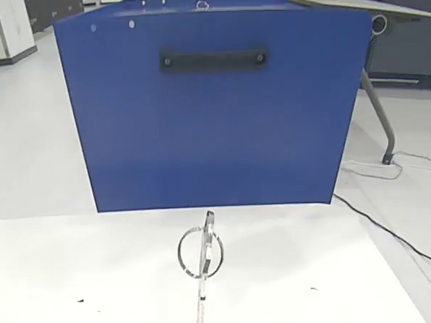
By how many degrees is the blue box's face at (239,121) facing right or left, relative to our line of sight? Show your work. Normal (right, down, forward): x=0.03, y=0.19, z=-0.98
Result: right by 5 degrees
